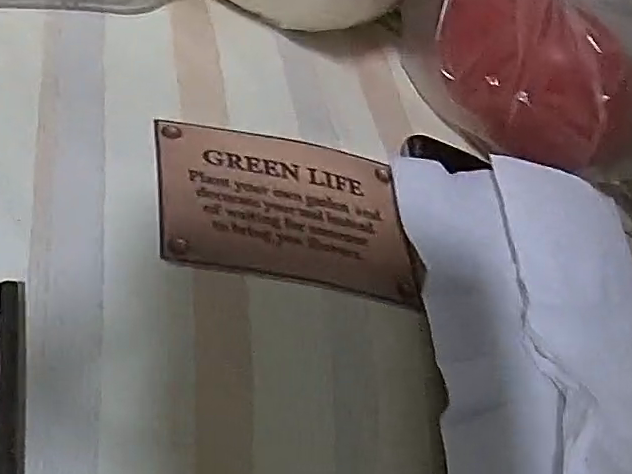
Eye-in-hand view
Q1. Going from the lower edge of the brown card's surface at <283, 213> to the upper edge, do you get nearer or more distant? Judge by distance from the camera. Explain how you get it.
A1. Normal (right, down, forward): [0.39, -0.51, -0.77]
Result: more distant

